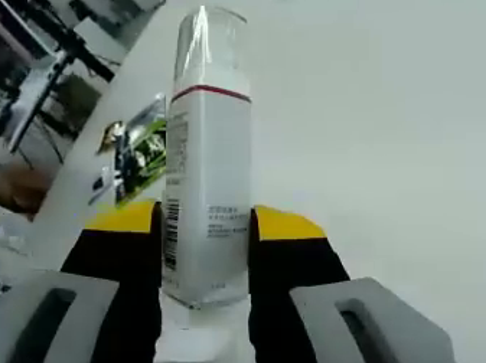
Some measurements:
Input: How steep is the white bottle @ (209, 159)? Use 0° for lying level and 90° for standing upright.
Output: 20°
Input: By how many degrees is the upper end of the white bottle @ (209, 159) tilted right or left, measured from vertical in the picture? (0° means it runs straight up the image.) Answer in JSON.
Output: {"direction": "right", "degrees": 2}
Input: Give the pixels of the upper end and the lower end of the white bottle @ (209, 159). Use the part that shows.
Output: (214, 6) and (202, 309)
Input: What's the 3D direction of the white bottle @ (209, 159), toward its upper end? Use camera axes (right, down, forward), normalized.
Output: [0.01, -1.00, 0.03]
